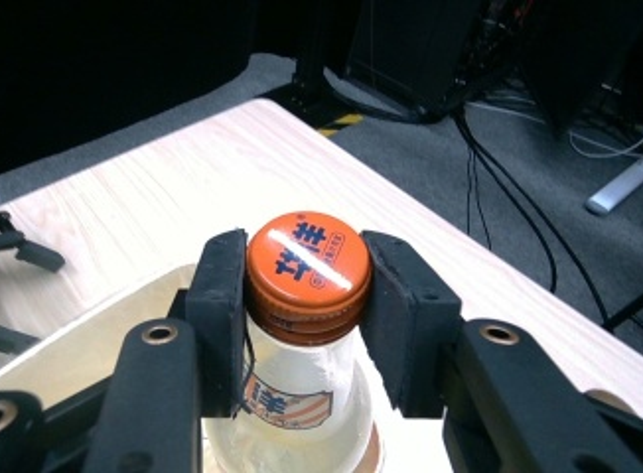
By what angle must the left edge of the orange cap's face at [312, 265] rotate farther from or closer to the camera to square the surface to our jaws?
Turn it 1° farther from the camera.
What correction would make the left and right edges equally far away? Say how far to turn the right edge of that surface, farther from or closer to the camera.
Turn it 8° closer to the camera.
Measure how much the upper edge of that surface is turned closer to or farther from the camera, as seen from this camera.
37° farther.
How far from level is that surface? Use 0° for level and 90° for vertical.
2°.
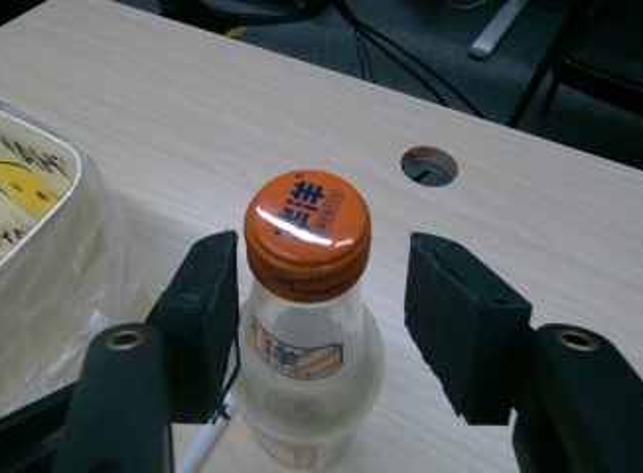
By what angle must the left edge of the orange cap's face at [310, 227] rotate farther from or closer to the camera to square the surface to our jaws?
Turn it 2° closer to the camera.
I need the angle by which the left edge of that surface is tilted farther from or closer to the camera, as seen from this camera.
2° closer.
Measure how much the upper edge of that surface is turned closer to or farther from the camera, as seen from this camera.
35° farther.
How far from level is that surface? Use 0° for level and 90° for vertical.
1°.
